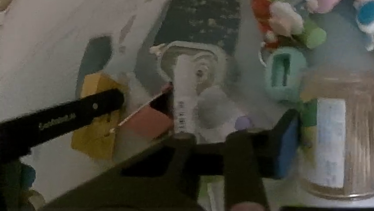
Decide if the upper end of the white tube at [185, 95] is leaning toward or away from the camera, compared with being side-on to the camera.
away
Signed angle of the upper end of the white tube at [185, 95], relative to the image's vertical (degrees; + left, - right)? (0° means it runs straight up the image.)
1
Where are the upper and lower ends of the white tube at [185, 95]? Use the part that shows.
[185, 54] and [186, 135]
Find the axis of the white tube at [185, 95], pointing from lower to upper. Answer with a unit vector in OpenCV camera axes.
x=-0.01, y=-0.94, z=0.35
